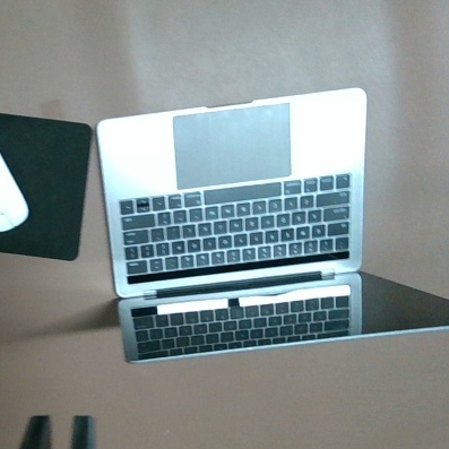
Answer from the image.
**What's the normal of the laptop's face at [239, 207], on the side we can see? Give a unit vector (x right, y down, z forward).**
(0.28, 0.13, -0.95)

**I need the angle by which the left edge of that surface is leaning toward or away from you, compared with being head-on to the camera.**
18° toward me

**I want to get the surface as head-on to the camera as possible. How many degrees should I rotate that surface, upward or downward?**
turn it 6° upward

